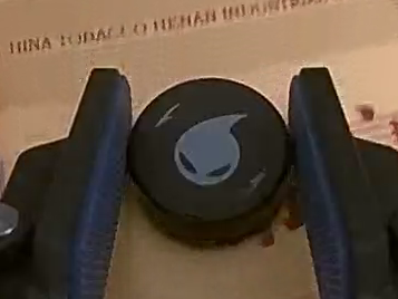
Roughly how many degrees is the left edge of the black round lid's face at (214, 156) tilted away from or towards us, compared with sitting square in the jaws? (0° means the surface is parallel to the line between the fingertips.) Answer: Away from us by 9°.
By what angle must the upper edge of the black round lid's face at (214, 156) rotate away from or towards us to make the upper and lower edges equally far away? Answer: Turn it towards us by 8°.
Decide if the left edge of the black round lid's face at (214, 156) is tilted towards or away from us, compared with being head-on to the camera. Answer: Away from us.
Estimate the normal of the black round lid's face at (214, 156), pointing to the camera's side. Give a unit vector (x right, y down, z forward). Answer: (-0.16, -0.15, -0.98)
